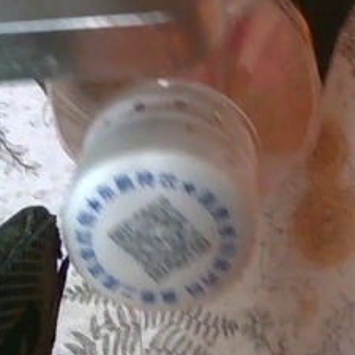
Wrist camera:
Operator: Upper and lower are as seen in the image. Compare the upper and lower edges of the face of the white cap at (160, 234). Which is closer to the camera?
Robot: upper
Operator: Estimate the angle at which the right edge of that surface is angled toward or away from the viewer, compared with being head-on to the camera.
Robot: 5 degrees toward
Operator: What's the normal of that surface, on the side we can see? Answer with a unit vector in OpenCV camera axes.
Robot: [-0.05, 0.53, -0.85]
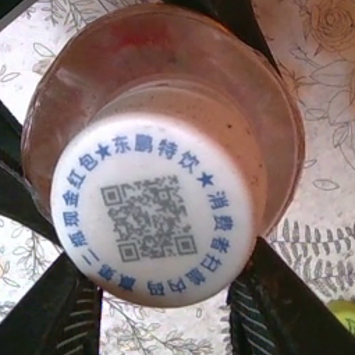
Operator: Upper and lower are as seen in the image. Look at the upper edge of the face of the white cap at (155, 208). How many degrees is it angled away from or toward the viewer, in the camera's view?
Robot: 26 degrees toward
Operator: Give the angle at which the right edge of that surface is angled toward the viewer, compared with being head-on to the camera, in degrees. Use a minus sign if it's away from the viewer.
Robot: 11
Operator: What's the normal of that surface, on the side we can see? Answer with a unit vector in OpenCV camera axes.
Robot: [-0.14, 0.39, -0.91]
